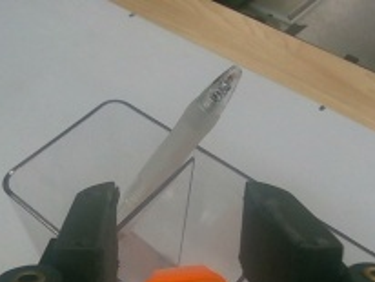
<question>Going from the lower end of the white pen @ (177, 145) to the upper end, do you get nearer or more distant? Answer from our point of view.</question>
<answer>nearer</answer>
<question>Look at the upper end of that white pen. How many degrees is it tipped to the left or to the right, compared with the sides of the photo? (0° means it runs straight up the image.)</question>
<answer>39° right</answer>
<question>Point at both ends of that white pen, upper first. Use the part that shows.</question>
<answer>(240, 68) and (119, 216)</answer>
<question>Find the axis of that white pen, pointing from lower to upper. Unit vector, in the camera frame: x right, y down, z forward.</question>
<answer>x=0.60, y=-0.71, z=-0.37</answer>
